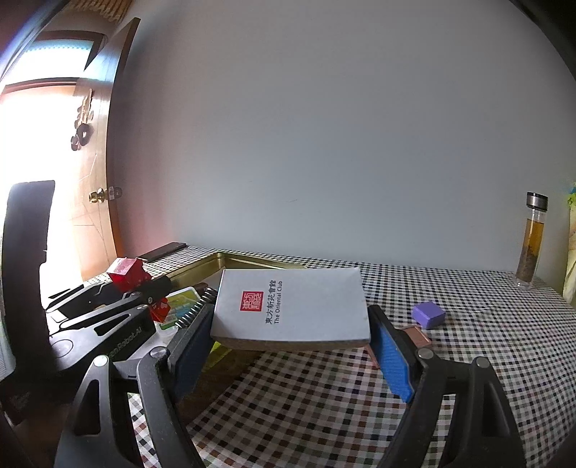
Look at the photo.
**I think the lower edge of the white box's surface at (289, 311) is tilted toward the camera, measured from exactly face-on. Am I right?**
Yes.

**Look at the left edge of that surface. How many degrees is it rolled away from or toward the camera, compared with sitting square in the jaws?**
Away from the camera by 4°.

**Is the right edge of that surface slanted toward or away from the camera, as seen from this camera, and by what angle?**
Toward the camera by 4°.

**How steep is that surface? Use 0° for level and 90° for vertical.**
34°.

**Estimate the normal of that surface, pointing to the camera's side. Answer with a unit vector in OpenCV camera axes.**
(-0.06, -0.67, -0.74)

